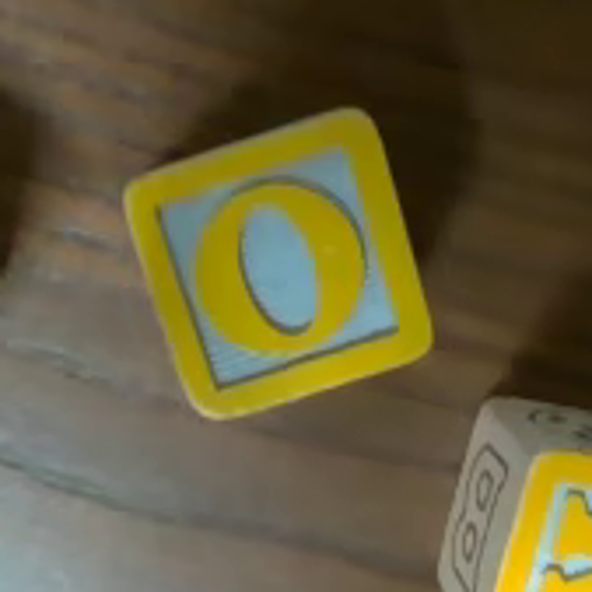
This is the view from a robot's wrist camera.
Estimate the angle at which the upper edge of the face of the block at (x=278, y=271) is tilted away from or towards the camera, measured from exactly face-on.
towards by 6°
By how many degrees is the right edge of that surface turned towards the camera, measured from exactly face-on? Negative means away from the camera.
-2
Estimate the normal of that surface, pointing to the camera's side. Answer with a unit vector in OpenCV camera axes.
x=0.05, y=0.12, z=-0.99
